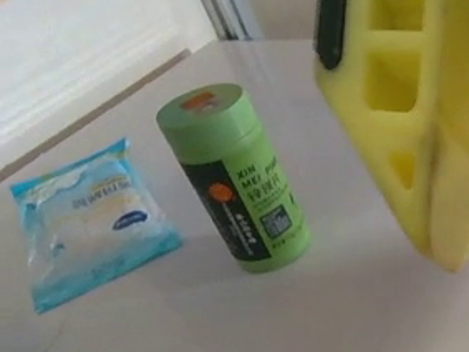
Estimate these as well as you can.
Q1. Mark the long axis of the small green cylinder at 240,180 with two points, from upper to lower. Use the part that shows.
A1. 196,88 and 282,266

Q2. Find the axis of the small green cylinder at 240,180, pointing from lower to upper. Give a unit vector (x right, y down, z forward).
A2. [-0.36, -0.83, -0.42]

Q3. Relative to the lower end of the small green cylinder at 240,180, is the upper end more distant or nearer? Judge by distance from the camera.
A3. Nearer.

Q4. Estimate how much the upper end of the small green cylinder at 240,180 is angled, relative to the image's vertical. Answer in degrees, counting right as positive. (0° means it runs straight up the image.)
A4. -26

